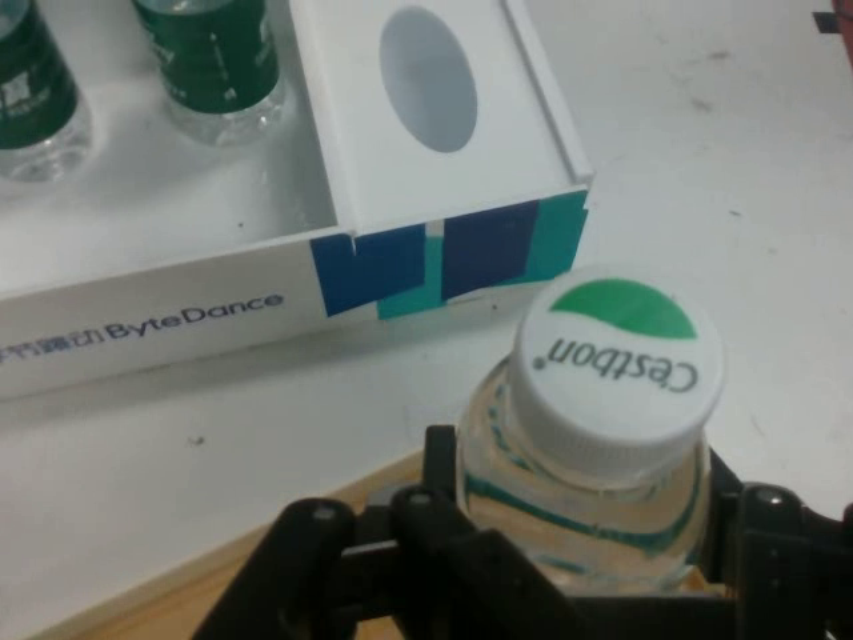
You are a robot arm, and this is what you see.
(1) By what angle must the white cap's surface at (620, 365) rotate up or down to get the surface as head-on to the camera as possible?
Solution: Turn it down by 36°.
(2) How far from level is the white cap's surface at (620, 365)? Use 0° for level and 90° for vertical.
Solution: 12°.
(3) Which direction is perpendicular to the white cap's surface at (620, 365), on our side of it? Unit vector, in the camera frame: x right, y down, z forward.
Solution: [-0.04, -0.63, -0.78]
